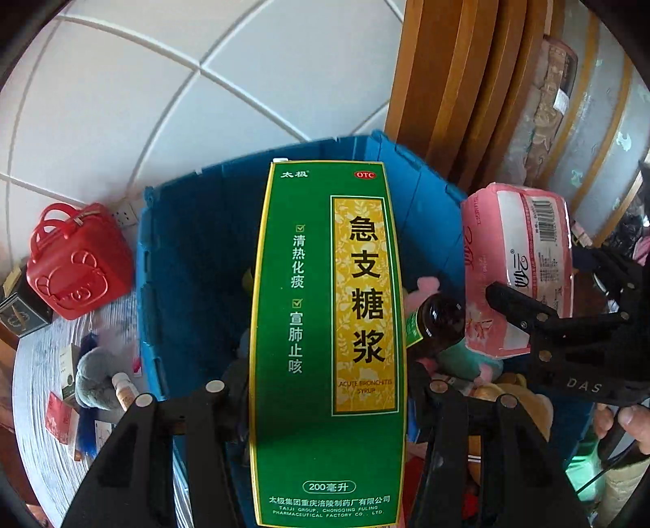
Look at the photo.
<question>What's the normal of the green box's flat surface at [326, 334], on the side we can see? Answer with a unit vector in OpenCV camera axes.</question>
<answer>(0.00, -0.41, -0.91)</answer>
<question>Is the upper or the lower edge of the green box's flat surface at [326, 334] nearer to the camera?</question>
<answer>Lower.</answer>
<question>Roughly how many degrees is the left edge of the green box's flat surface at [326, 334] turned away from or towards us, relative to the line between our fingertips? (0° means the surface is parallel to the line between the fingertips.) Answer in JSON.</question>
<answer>{"direction": "away", "degrees": 1}</answer>
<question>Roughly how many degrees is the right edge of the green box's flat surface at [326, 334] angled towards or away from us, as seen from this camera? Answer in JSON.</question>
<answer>{"direction": "away", "degrees": 1}</answer>
